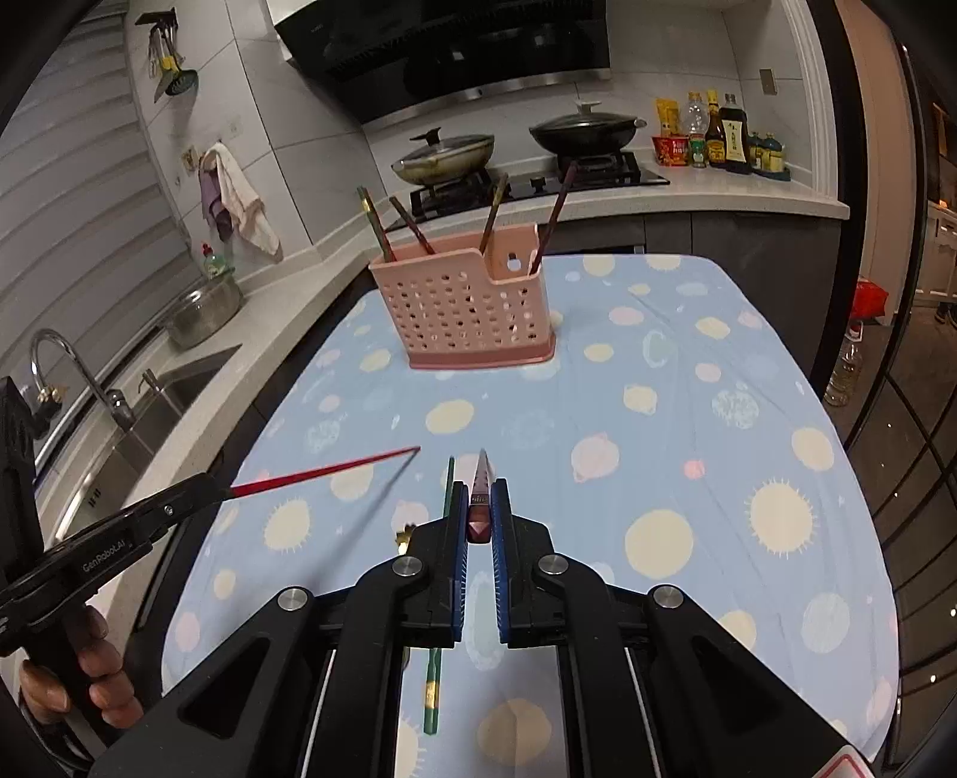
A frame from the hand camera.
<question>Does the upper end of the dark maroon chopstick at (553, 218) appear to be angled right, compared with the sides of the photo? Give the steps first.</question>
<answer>Ends: upper (575, 161); lower (531, 276)
Result: Yep.</answer>
